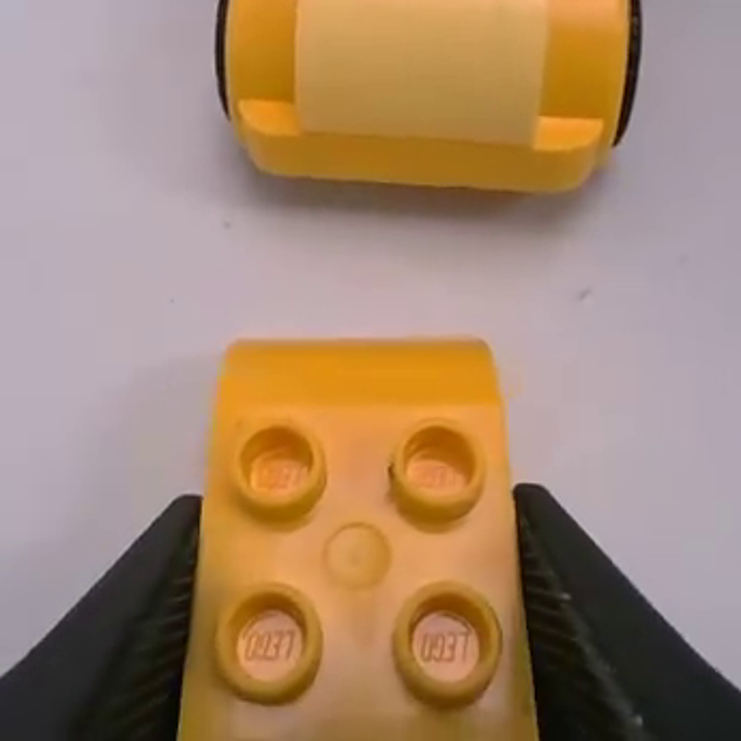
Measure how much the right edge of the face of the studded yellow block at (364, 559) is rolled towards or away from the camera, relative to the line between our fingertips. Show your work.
Normal (right, down, forward): [0.02, -0.37, -0.93]
Line between the fingertips: [1.00, -0.01, 0.01]
Result: 1 degree away from the camera

